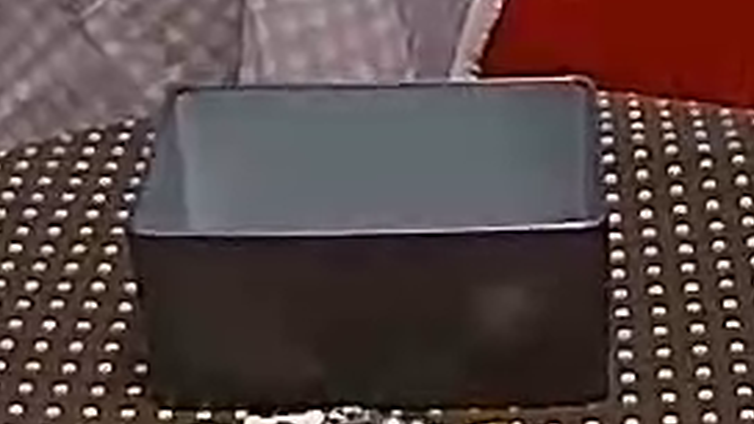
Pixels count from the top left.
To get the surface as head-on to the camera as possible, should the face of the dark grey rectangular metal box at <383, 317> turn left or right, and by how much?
turn it 3 deg right
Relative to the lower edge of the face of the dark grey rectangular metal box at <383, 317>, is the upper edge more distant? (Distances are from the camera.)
no
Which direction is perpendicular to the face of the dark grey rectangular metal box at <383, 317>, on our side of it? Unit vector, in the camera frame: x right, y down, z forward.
[-0.04, 0.54, -0.84]
